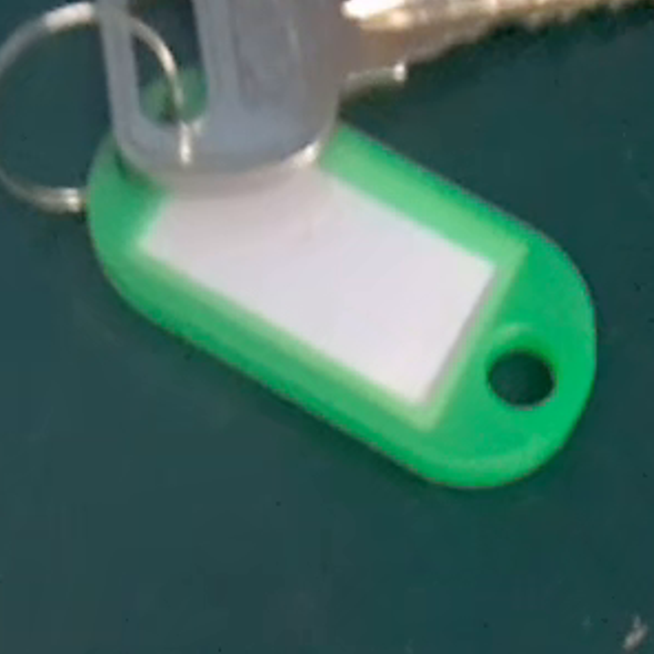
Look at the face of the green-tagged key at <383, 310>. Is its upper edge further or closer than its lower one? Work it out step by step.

Normal (right, down, forward): (-0.08, -0.46, -0.88)
Result: further

